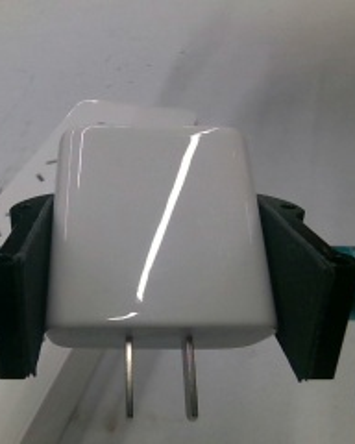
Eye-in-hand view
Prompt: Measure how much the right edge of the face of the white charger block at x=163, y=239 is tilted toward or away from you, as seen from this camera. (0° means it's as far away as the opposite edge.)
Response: Away from me by 6°.

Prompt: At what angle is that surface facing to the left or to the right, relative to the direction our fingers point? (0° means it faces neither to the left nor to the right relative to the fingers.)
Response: To the left by 1°.

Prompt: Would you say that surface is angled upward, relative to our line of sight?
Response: Yep.

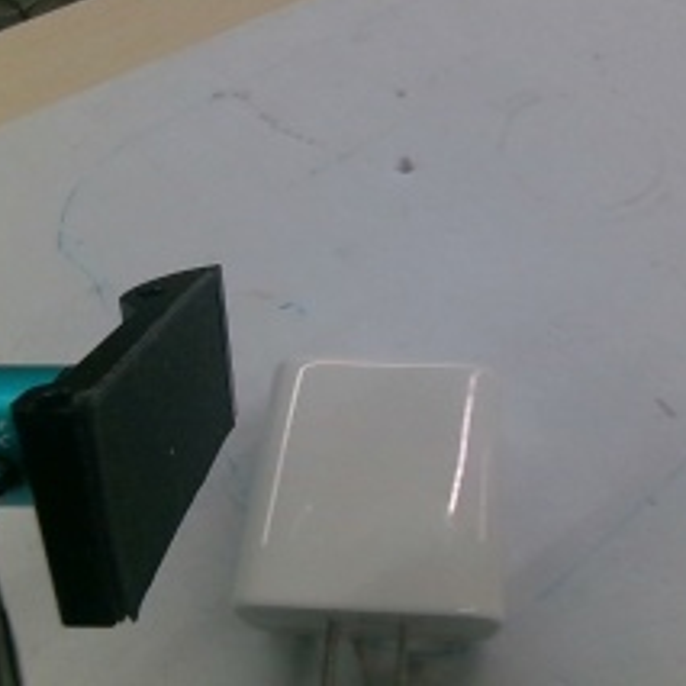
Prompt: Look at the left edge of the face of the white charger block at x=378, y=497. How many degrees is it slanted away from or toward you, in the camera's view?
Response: Away from me by 2°.

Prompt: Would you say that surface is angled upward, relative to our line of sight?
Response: Yep.

